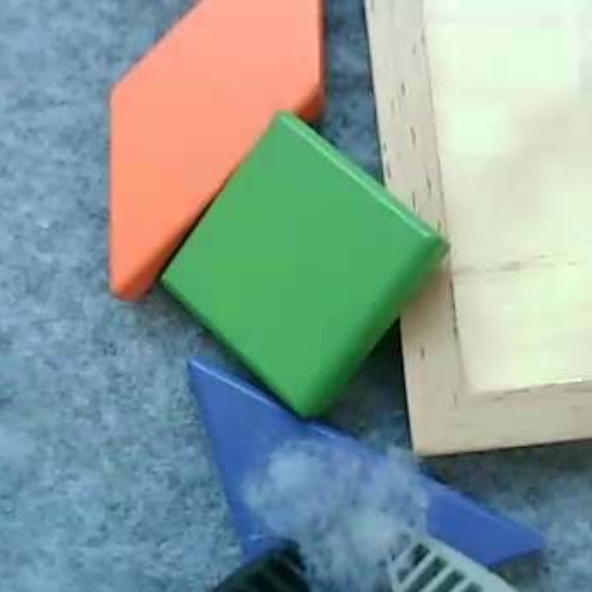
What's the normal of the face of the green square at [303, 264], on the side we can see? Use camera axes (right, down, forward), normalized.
x=-0.43, y=-0.21, z=-0.88
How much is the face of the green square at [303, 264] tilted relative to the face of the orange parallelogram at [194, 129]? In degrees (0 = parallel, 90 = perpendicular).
12 degrees
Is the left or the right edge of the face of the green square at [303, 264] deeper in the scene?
Left
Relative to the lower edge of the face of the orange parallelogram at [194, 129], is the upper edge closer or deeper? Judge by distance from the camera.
Deeper
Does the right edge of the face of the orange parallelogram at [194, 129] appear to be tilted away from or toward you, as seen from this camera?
Toward
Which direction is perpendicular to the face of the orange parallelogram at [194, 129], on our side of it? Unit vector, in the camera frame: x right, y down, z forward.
x=-0.23, y=-0.21, z=-0.95
